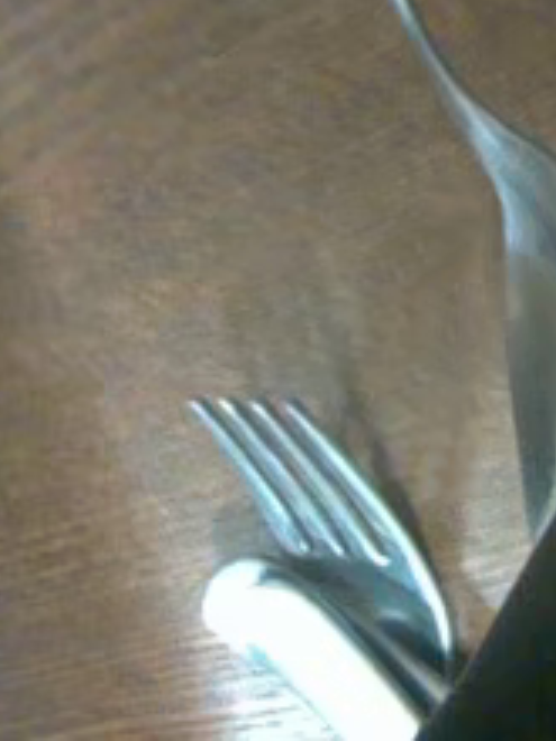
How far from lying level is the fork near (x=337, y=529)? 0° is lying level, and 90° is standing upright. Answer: 3°.
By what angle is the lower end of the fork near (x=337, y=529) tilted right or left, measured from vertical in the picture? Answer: Right by 37°.
